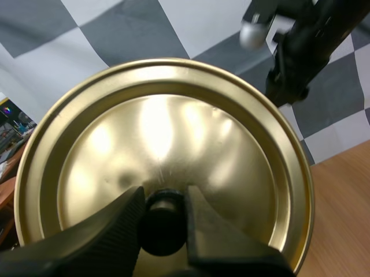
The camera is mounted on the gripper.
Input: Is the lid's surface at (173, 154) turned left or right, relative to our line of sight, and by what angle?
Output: 3° left
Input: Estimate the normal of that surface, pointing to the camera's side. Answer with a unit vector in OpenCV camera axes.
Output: [0.01, -0.02, -1.00]
